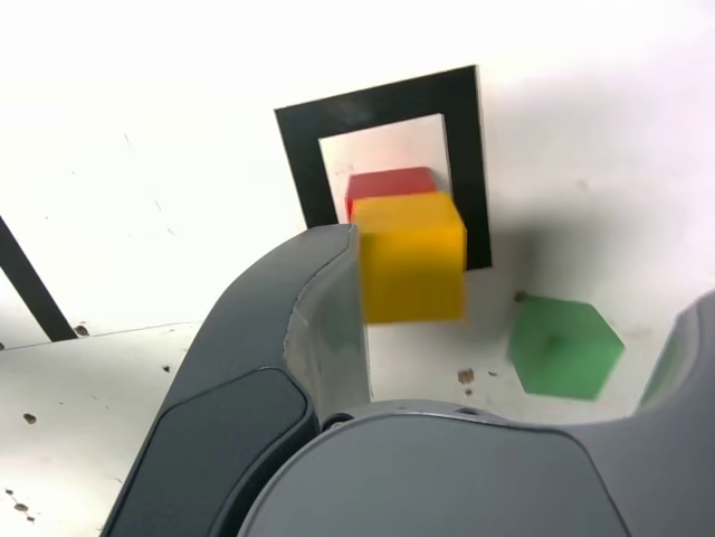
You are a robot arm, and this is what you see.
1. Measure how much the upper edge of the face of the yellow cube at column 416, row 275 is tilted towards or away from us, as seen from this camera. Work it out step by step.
Normal (right, down, forward): x=-0.04, y=0.44, z=-0.90
Result: 27° towards us
